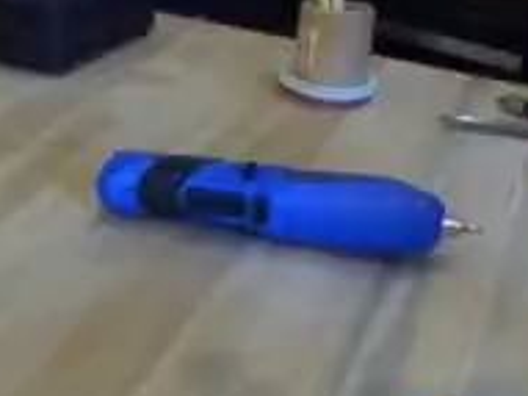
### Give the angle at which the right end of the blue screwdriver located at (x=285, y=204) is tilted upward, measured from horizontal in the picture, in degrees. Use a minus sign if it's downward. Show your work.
Ends: right (x=476, y=233); left (x=98, y=176)
Result: -9

